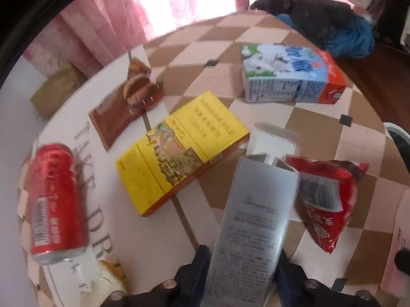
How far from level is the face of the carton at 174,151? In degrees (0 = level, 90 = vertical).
0 degrees

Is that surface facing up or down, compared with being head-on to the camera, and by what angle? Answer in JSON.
{"direction": "up", "degrees": 23}

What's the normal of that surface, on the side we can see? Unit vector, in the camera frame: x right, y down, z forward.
[-0.19, -0.36, -0.91]

